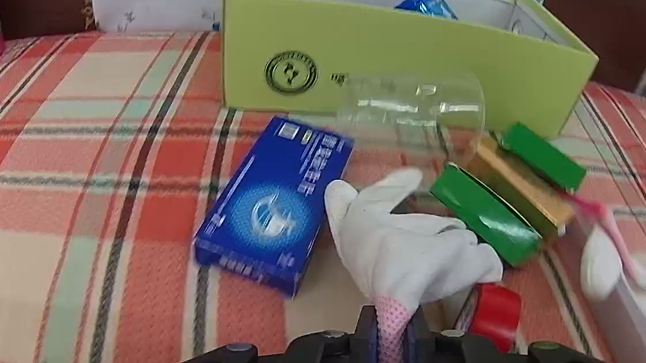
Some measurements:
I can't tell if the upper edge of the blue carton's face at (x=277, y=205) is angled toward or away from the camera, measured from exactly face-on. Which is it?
Away
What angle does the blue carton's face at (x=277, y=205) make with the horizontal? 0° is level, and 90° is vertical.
2°
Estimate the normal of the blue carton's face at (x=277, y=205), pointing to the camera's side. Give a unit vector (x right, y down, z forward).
x=0.13, y=-0.68, z=-0.72
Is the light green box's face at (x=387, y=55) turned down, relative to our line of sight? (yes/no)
Yes
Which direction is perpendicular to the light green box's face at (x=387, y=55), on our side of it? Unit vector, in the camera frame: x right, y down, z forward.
x=0.04, y=0.71, z=-0.70
